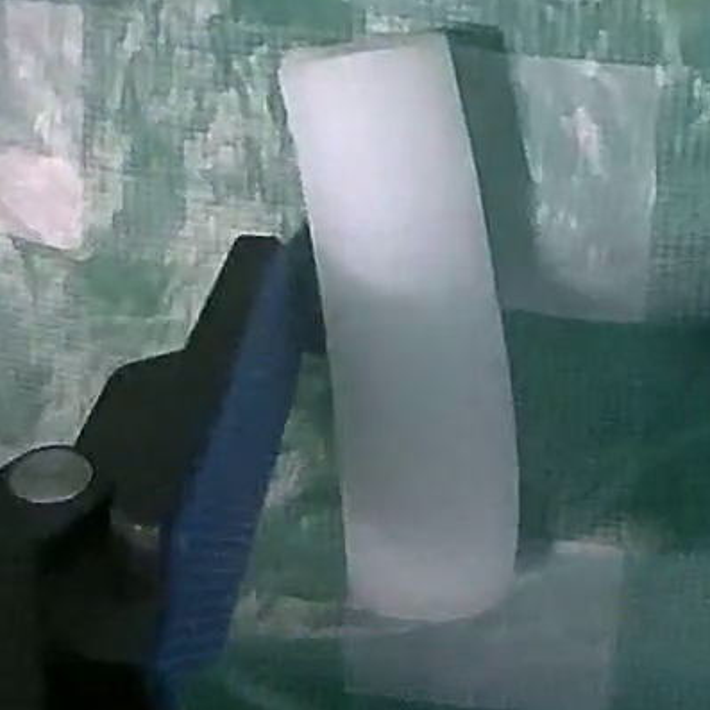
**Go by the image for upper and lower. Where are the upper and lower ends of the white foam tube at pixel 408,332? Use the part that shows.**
364,42 and 458,618

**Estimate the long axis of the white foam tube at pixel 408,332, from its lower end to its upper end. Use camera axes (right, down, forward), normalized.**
x=-0.16, y=-0.94, z=-0.30

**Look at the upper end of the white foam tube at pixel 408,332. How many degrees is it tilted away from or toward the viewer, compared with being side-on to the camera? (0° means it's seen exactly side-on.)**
toward by 18°

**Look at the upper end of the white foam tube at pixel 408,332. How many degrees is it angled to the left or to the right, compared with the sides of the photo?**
left by 9°

